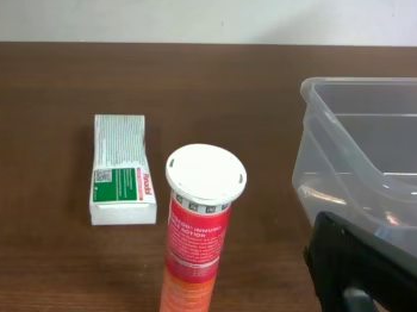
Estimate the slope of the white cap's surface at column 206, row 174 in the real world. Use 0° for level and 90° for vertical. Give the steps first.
Normal (right, down, forward): x=0.15, y=-0.69, z=-0.70
Up: x=0.13, y=-0.77, z=-0.62
Result: 6 degrees
